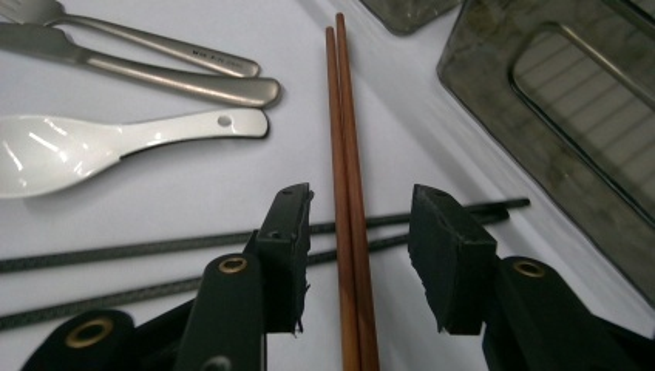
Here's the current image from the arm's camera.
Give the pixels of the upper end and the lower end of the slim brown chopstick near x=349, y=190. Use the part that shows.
x=335, y=14 and x=362, y=370
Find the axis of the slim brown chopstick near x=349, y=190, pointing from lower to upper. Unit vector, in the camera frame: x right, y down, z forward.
[-0.04, -0.91, 0.42]
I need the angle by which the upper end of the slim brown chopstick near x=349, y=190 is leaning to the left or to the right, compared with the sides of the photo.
To the left by 4°
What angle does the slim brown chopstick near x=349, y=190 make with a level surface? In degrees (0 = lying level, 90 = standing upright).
4°
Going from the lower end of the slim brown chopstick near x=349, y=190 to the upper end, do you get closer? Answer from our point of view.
No
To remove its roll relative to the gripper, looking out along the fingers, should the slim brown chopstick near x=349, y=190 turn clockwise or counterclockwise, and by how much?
Turn it clockwise by 4°
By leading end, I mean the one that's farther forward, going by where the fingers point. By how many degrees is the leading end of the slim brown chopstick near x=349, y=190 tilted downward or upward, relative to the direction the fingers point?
Upward by 47°
